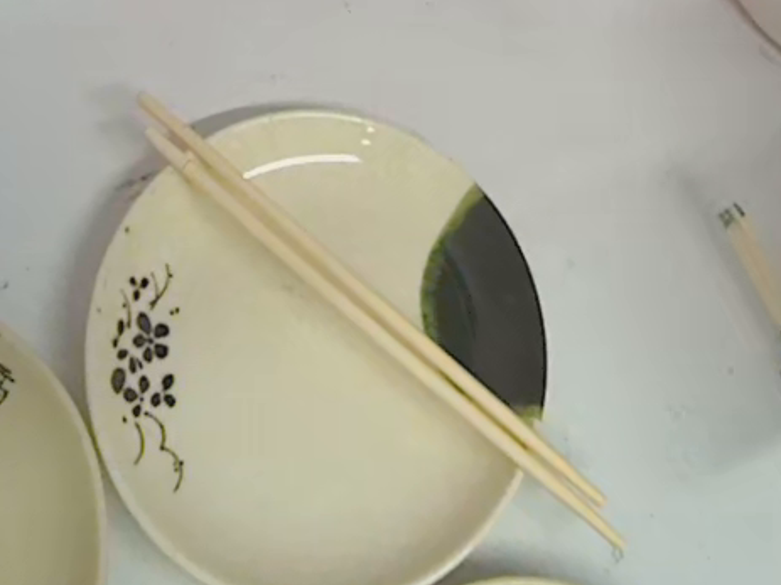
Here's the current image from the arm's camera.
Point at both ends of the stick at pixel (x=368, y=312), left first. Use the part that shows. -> (x=133, y=108) and (x=629, y=537)
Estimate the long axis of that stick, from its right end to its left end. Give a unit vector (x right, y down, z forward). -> (-0.80, -0.60, 0.05)
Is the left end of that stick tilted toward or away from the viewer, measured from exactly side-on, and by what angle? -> away by 3°
